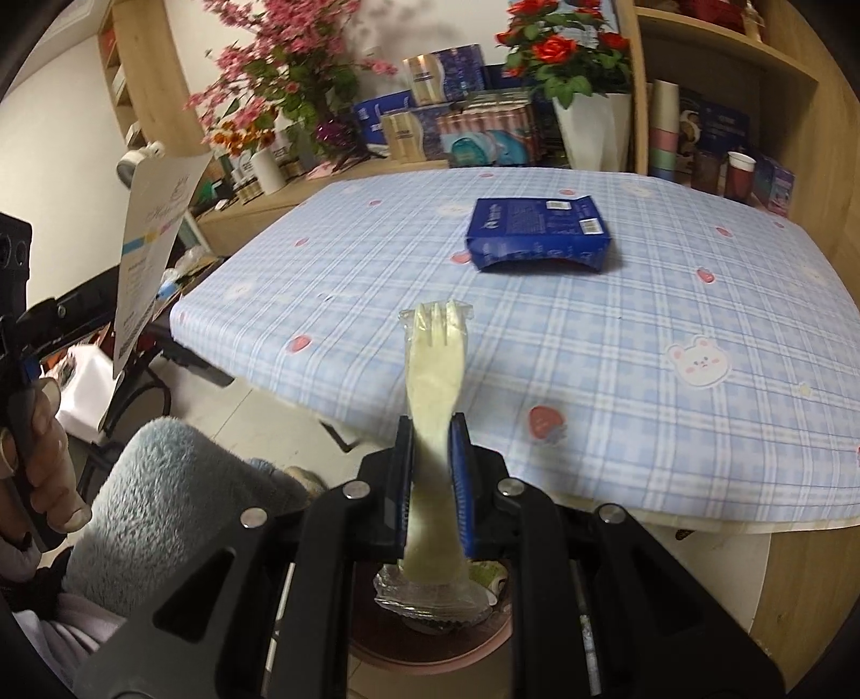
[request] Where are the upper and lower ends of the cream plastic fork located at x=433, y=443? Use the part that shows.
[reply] x=437, y=301 and x=429, y=583
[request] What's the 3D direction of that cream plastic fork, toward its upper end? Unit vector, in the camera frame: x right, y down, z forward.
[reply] [0.03, -0.87, 0.49]
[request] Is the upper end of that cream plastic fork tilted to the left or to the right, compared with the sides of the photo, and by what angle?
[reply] right by 2°
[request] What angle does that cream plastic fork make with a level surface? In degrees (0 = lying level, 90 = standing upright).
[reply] 13°
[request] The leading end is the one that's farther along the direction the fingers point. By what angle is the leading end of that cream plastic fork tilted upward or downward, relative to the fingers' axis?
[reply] up by 45°
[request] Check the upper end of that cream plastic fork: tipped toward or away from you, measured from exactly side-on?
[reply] away
